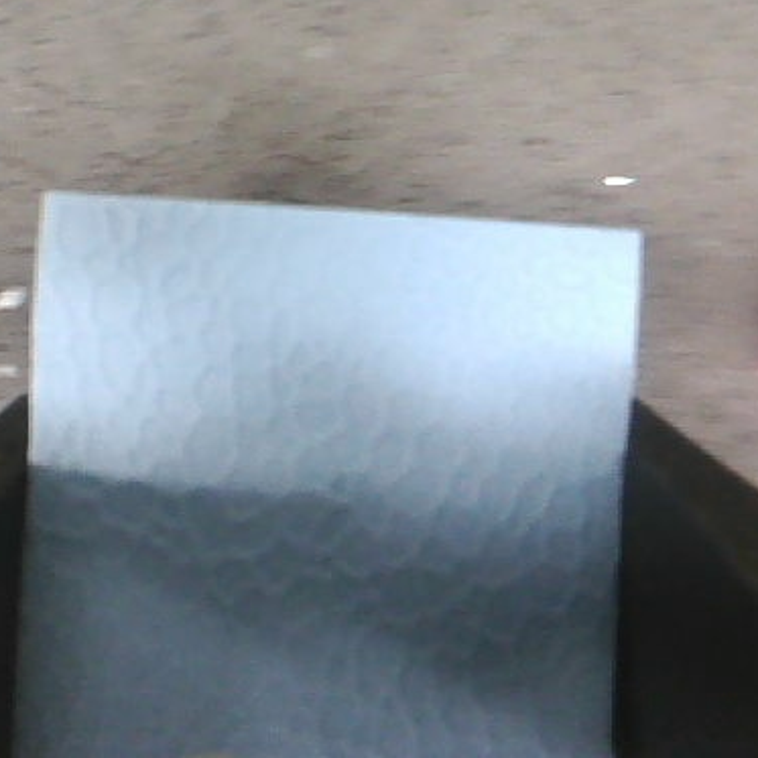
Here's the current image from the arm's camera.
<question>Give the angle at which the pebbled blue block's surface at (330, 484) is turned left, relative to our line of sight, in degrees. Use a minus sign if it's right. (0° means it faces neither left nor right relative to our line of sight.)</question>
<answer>-4</answer>
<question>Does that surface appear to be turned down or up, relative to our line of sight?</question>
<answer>down</answer>
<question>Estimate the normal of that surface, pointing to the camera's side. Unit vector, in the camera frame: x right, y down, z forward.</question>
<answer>x=0.11, y=0.07, z=-0.99</answer>
